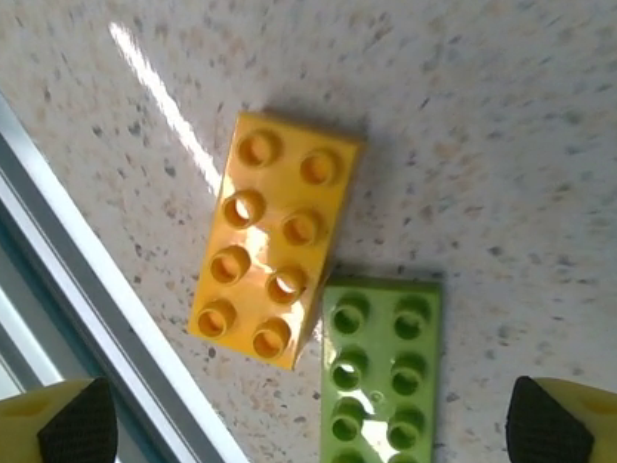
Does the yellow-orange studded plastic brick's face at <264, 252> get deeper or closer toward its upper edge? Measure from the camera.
Closer

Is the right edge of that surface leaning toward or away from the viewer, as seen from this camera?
Toward the viewer

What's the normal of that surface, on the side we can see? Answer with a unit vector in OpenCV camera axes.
[-0.19, 0.25, -0.95]

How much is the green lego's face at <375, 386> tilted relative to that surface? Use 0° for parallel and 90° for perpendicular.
2°

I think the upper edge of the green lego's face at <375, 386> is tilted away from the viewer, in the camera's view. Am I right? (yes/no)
No

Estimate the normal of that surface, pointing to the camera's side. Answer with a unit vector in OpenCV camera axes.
[-0.19, 0.22, -0.96]

